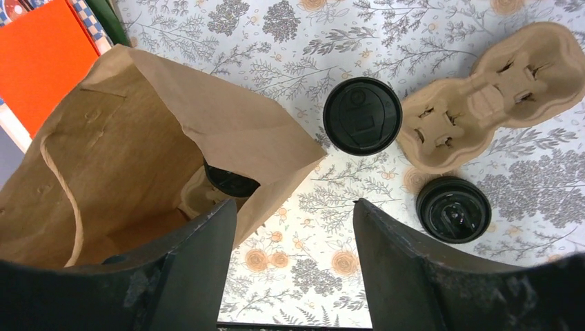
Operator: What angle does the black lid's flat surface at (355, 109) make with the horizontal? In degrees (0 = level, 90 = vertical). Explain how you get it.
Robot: Normal (right, down, forward): x=-0.20, y=0.06, z=-0.98
Up: x=-0.22, y=0.08, z=-0.97
Result: 1 degree
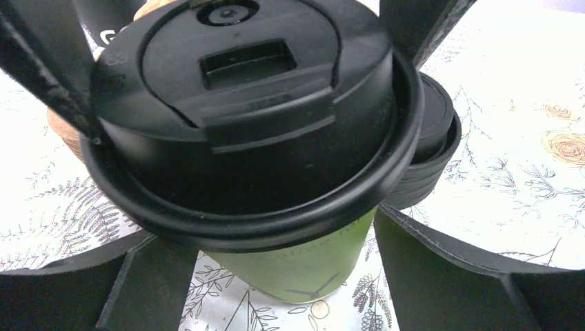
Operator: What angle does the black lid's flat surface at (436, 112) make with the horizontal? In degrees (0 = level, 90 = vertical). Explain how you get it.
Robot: Normal (right, down, forward): x=0.02, y=-0.63, z=-0.78
Up: x=-0.06, y=-0.64, z=-0.76
Result: 5 degrees
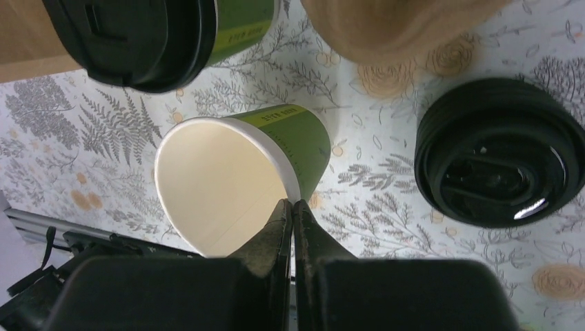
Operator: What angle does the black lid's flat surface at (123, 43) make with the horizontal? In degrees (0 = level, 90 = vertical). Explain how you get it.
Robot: Normal (right, down, forward): x=-0.41, y=0.32, z=-0.86
Up: x=-0.39, y=0.44, z=-0.81
Result: 8 degrees
